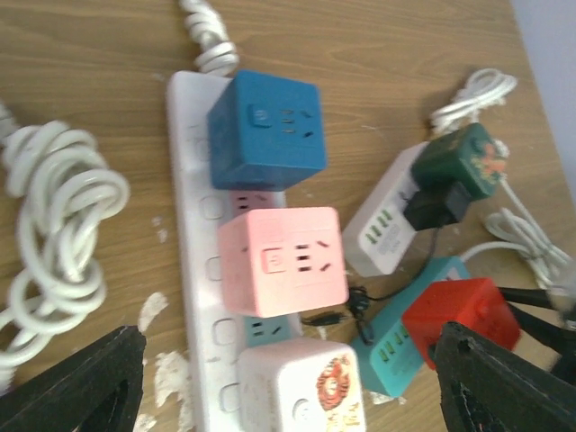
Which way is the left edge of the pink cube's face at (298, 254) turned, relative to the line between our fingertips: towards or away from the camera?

Towards

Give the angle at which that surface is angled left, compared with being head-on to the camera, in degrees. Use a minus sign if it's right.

-28

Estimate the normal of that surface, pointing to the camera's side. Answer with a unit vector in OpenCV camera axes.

(0.45, -0.20, -0.87)

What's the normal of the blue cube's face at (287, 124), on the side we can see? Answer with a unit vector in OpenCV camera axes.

(0.48, -0.17, -0.86)

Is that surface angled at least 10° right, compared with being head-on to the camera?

Yes

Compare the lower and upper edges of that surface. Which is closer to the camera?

Lower

